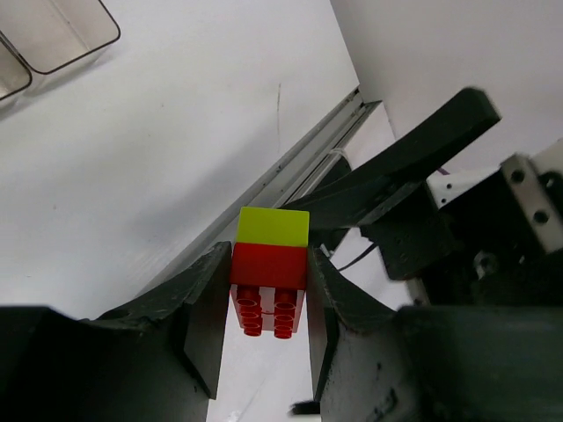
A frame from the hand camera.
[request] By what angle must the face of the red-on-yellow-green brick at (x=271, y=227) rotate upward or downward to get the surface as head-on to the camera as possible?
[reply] turn it 29 degrees down
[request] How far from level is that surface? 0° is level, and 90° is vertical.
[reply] 52 degrees
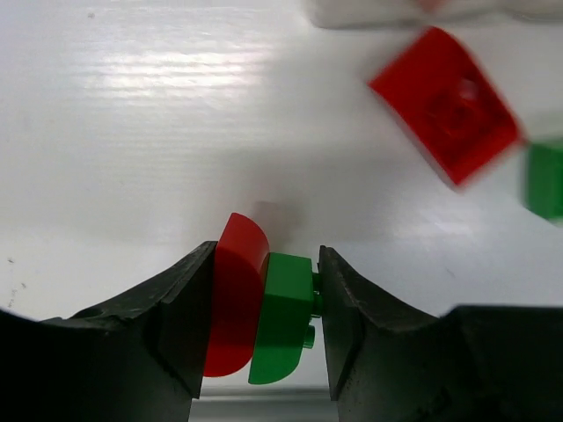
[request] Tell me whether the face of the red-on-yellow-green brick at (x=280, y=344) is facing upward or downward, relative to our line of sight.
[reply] down
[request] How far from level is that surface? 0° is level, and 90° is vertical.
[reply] 3 degrees
